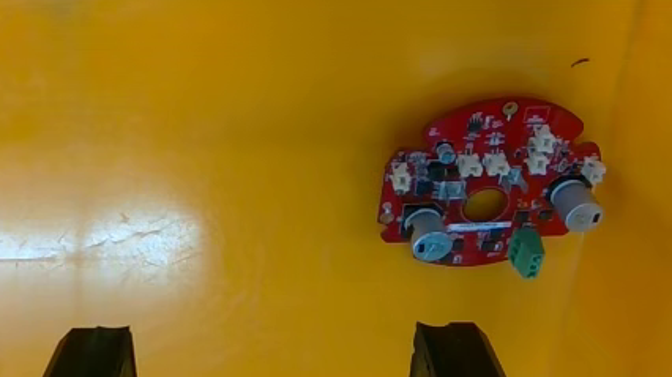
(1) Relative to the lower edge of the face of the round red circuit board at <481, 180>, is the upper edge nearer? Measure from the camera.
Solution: yes
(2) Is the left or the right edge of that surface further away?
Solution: right
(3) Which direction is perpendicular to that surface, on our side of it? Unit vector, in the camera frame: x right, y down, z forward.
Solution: x=0.15, y=0.66, z=-0.73
